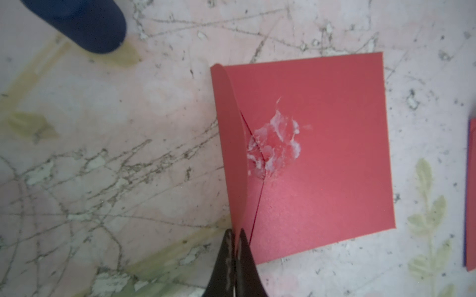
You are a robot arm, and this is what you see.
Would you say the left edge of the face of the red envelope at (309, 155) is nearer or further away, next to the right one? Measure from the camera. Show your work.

Normal (right, down, forward): (0.18, 0.08, -0.98)
Result: nearer

